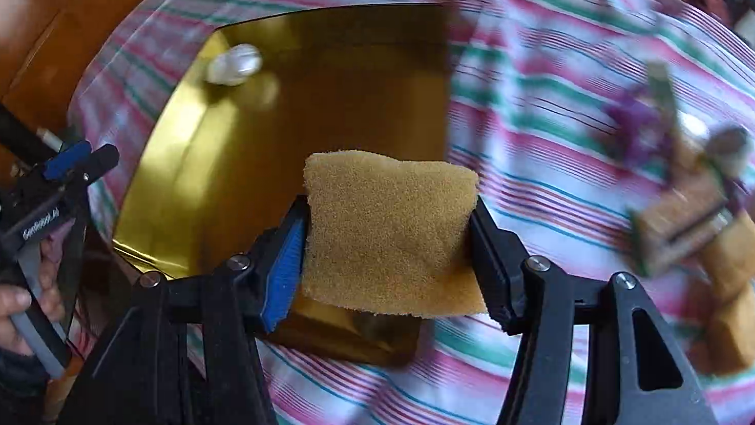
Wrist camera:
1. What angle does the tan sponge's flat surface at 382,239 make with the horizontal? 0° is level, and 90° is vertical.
19°
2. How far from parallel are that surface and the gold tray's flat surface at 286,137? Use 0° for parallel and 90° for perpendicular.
18°
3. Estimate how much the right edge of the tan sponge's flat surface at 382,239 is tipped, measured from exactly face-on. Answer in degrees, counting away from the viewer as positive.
-2
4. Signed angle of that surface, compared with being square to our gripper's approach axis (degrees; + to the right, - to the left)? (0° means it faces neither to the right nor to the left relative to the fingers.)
-2
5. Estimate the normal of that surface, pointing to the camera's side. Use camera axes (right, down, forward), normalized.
(-0.06, 0.02, -1.00)
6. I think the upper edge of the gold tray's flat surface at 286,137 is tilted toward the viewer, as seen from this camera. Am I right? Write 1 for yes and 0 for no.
0
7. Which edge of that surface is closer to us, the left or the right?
Right
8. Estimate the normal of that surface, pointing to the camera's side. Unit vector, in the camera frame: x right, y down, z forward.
(-0.19, -0.26, -0.95)
